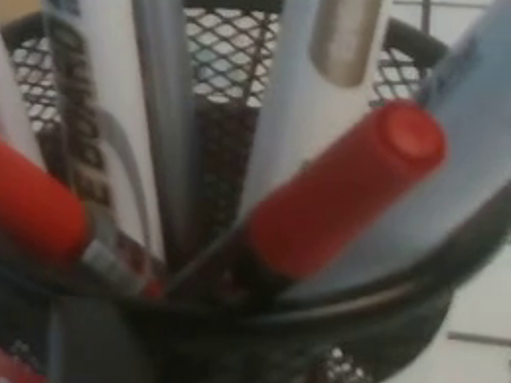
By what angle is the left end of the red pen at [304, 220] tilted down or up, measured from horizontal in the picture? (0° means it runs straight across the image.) Down by 36°
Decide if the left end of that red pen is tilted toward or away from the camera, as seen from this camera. Away
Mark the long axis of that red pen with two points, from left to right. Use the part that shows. [178, 311] and [437, 122]
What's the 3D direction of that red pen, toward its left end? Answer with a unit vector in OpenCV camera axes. (-0.48, 0.42, 0.77)
